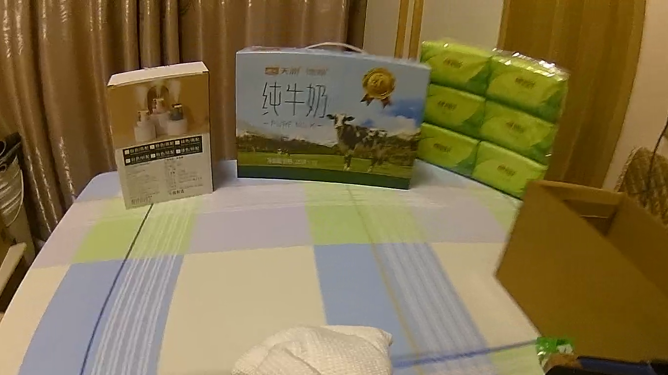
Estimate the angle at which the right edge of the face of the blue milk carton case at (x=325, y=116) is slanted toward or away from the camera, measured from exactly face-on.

0 deg

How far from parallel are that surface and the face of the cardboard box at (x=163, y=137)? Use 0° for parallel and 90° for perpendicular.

23 deg

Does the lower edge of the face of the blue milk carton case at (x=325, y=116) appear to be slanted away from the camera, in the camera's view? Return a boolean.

true

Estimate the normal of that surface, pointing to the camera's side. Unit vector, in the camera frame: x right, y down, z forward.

[0.02, 0.40, -0.92]

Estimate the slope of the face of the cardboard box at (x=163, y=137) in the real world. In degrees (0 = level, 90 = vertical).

89 deg

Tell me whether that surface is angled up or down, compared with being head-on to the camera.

down

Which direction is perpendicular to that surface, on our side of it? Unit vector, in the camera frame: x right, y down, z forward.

[0.41, 0.41, -0.82]

